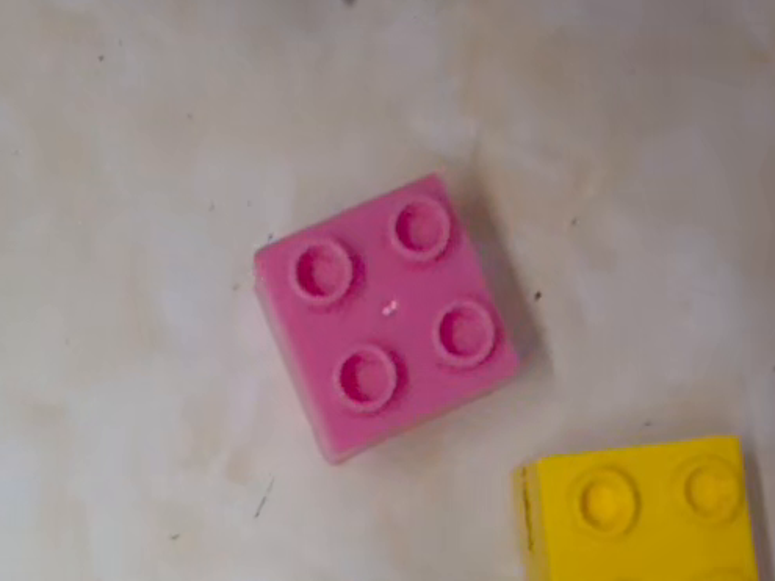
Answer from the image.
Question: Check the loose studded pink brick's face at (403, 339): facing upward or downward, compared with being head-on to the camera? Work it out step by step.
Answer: Normal (right, down, forward): (0.14, -0.31, -0.94)
Result: up

